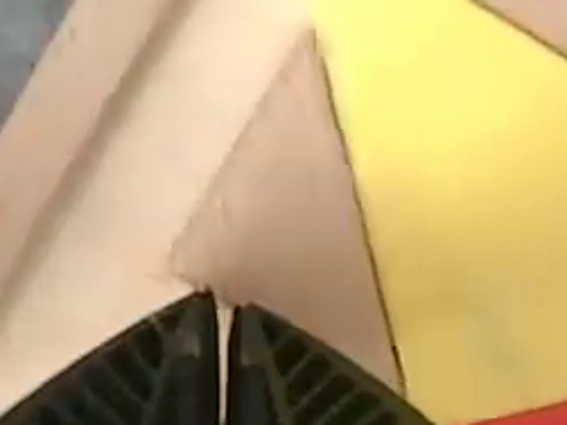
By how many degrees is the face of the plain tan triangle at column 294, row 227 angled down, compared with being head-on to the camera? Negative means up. 15
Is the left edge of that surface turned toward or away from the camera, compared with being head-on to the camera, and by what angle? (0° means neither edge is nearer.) 2° away from the camera
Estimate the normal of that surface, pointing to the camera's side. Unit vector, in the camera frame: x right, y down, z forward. (-0.04, 0.25, -0.97)
